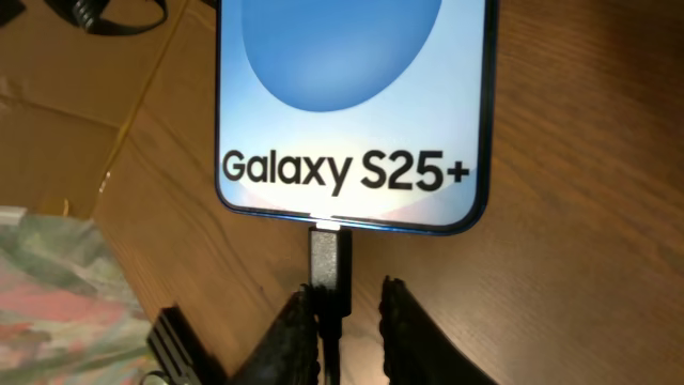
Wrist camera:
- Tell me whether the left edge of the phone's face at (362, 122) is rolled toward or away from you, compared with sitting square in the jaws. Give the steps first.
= Normal (right, down, forward): [-0.40, 0.06, -0.91]
Line between the fingertips: [1.00, 0.01, 0.00]
Result: away
